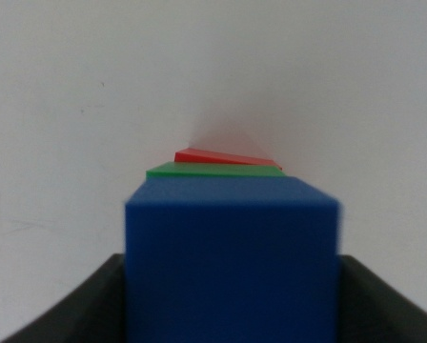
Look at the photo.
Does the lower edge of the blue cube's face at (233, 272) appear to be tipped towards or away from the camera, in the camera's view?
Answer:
away from the camera
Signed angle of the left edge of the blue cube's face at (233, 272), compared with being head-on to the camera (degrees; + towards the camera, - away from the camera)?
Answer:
8
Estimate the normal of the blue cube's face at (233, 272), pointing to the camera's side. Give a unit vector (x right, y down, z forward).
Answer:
[0.09, 0.10, -0.99]
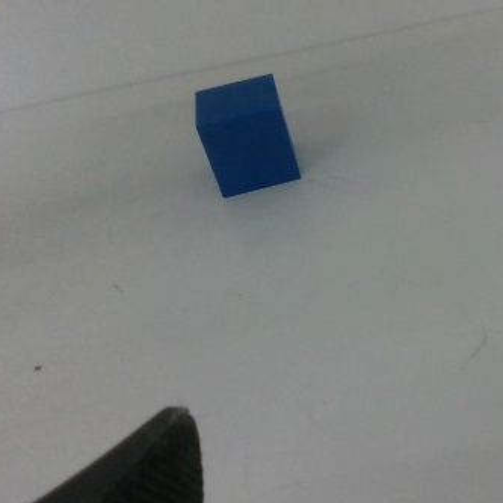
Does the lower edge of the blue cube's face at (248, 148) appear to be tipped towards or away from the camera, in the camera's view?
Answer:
away from the camera
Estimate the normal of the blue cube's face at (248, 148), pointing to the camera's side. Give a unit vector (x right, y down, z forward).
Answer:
[0.07, 0.58, -0.81]
